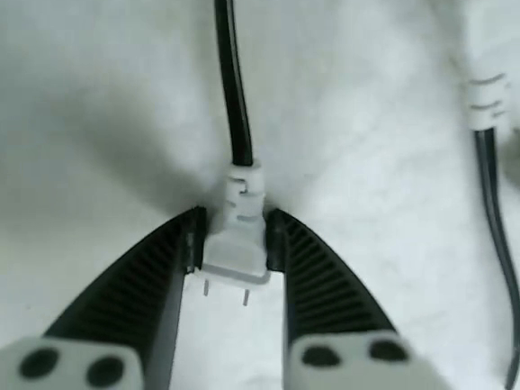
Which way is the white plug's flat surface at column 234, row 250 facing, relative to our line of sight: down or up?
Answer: Down
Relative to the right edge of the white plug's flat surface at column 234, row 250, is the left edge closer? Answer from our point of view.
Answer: No
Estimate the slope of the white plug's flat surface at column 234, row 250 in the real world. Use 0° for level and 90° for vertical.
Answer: 14°
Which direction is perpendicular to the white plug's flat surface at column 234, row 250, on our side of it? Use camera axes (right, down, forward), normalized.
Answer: (-0.08, 0.40, -0.91)
